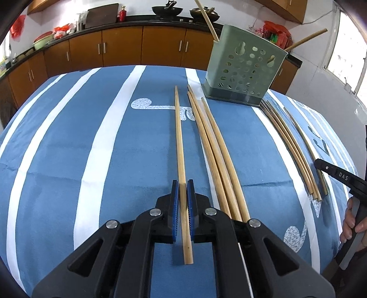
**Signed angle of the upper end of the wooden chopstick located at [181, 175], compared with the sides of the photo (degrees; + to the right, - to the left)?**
-4

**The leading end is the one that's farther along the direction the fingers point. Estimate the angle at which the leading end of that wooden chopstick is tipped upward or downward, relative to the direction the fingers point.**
35° up

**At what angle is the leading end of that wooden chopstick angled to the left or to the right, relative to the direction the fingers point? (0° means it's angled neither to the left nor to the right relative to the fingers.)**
4° left

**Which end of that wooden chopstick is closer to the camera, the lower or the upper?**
lower

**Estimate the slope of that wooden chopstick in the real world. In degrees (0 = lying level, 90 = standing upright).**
1°

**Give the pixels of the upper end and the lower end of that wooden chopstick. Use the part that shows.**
[176, 86] and [188, 264]

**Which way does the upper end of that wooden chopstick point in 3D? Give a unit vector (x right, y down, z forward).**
x=-0.07, y=-0.77, z=0.63

